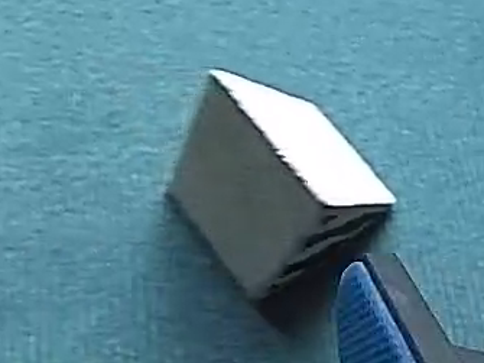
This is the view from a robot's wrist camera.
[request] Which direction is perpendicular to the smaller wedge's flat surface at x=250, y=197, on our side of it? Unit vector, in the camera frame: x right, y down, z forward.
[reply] (-0.75, 0.44, -0.50)
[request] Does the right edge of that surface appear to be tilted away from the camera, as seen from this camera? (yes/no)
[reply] no
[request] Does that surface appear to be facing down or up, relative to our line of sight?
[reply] down
